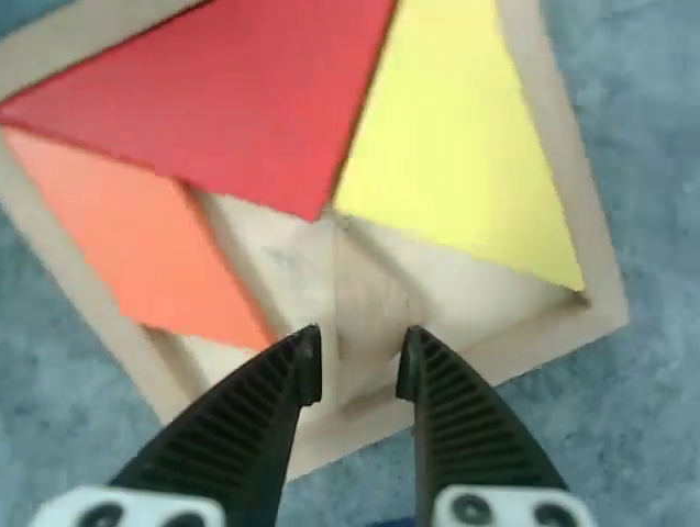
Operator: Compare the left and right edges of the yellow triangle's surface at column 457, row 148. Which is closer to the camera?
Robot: Left
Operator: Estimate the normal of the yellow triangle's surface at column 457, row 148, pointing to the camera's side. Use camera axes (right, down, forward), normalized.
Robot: x=0.12, y=0.30, z=-0.95
